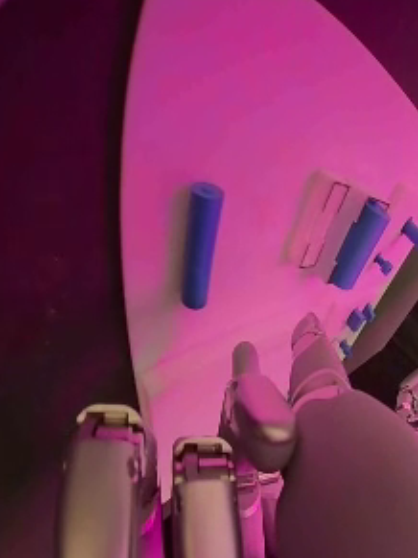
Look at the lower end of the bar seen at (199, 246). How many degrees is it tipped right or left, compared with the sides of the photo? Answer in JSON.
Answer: {"direction": "left", "degrees": 8}
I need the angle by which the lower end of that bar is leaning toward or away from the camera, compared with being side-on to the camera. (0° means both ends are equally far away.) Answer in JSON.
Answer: {"direction": "away", "degrees": 31}
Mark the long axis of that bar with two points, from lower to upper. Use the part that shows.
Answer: (192, 309) and (209, 183)
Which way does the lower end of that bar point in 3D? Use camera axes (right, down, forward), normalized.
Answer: x=-0.14, y=0.81, z=0.57
